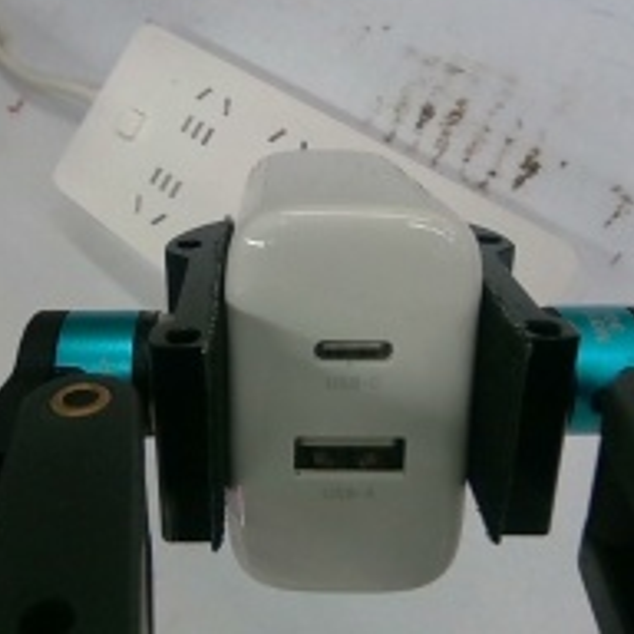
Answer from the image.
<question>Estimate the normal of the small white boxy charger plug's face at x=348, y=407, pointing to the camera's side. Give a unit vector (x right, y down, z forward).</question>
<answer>(0.07, 0.35, -0.94)</answer>
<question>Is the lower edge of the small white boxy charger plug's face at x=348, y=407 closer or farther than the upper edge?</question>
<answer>farther</answer>
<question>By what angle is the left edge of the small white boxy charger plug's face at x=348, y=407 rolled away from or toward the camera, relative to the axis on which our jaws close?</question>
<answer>1° away from the camera</answer>
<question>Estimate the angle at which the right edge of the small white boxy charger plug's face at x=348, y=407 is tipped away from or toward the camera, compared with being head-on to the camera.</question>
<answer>7° away from the camera</answer>
